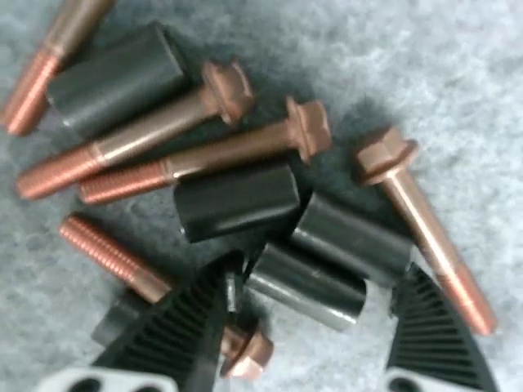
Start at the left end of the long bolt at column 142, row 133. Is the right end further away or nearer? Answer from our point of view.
Nearer.
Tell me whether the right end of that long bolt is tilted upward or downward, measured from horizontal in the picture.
Up.
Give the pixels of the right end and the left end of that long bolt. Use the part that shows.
column 248, row 82 and column 19, row 193
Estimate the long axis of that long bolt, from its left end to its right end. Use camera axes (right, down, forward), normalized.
(0.90, -0.39, -0.17)
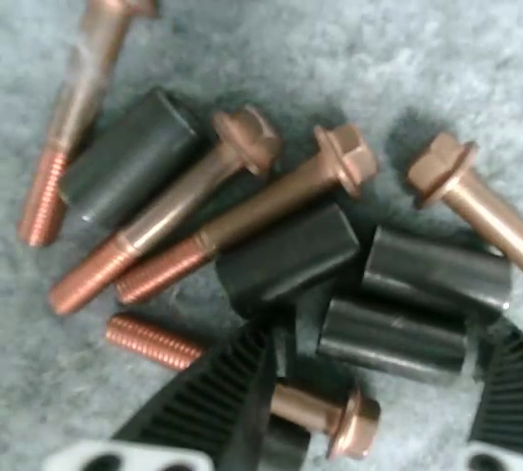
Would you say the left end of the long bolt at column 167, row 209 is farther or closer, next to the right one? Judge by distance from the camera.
Farther.
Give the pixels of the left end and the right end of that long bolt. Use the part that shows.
column 56, row 311 and column 264, row 119
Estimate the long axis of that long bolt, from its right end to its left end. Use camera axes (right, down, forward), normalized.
(-0.72, 0.62, 0.32)
